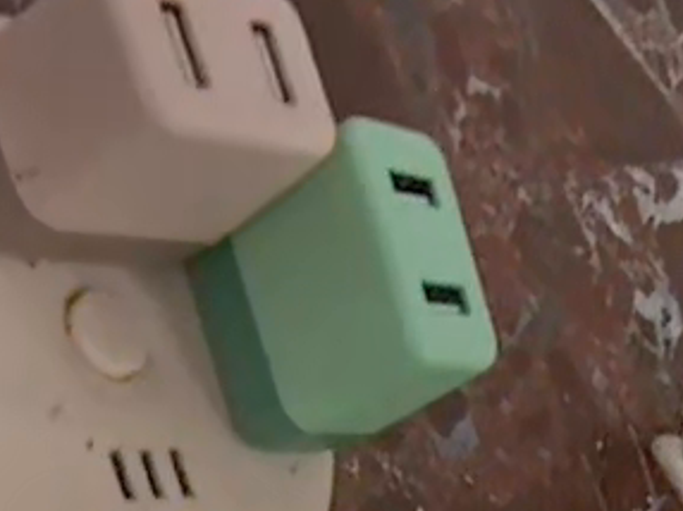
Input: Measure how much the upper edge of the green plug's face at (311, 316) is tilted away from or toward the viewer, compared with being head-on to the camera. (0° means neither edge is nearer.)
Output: toward the viewer by 2 deg
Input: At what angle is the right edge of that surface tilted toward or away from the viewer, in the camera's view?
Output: toward the viewer by 40 deg
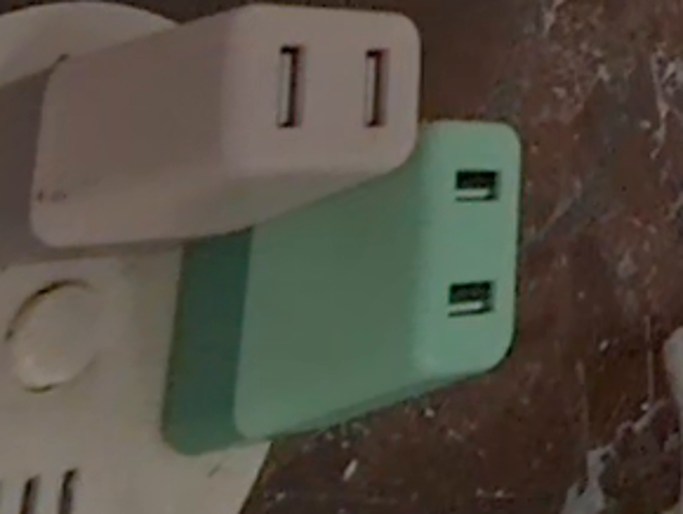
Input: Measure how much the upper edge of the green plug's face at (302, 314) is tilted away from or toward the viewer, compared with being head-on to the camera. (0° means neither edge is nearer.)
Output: toward the viewer by 2 deg
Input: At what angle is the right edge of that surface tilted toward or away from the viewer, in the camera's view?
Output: toward the viewer by 37 deg
